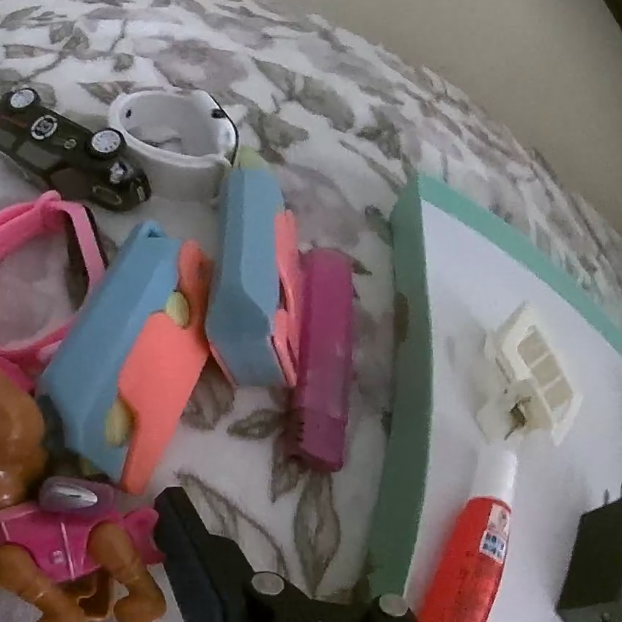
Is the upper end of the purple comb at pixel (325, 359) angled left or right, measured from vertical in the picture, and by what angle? 2 degrees right
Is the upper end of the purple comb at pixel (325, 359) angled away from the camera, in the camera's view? yes
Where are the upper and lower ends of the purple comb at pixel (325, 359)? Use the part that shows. (324, 248) and (315, 470)
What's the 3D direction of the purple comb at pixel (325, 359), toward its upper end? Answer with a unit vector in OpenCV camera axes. x=0.03, y=-0.81, z=0.59
